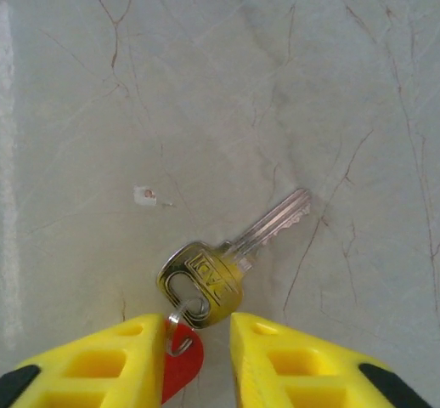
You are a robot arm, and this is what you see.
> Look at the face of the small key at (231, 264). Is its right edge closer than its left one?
no
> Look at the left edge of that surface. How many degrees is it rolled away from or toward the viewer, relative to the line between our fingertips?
toward the viewer by 7 degrees
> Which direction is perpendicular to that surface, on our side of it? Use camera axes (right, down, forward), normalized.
(0.18, 0.06, -0.98)
